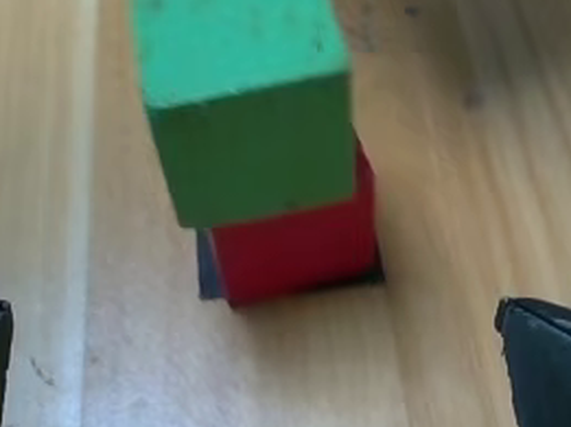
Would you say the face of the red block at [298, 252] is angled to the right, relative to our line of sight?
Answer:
yes
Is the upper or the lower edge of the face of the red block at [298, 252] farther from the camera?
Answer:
lower
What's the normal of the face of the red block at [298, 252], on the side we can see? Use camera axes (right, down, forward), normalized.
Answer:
x=0.22, y=0.72, z=-0.66
